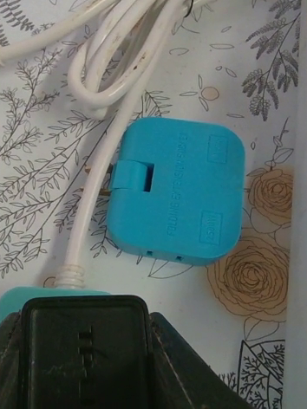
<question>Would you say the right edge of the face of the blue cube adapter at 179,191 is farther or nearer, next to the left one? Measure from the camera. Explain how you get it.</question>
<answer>Normal (right, down, forward): (0.08, -0.36, -0.93)
Result: Farther.</answer>
